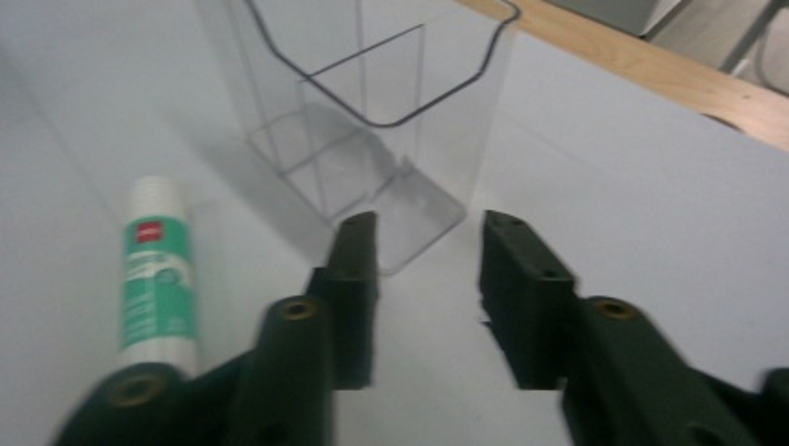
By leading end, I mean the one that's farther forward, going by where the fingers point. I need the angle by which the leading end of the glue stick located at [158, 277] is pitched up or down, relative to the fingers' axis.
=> up by 36 degrees
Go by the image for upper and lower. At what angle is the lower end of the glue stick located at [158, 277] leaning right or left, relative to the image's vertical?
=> right by 2 degrees
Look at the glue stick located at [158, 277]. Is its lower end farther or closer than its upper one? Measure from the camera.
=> closer
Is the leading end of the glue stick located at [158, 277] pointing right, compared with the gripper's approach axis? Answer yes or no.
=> no
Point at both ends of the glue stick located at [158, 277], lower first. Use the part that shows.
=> [161, 382] and [155, 177]
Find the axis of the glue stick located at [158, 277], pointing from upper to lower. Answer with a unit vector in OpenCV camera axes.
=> (0.35, 0.75, -0.56)
